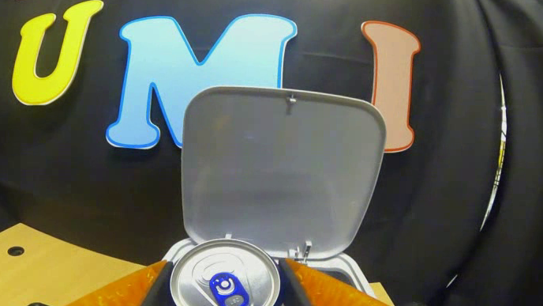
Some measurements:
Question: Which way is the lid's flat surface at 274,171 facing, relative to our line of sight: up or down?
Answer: down

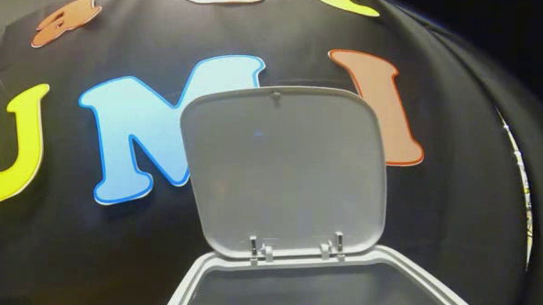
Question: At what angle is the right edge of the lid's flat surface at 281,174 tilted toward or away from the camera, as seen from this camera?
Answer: away by 5°

